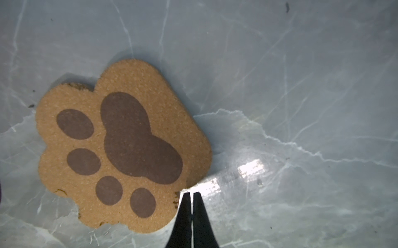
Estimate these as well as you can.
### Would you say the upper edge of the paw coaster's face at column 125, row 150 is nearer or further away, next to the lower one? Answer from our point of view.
nearer

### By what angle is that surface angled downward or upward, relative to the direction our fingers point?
up by 11°

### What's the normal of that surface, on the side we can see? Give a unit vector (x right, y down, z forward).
x=-0.02, y=0.28, z=-0.96

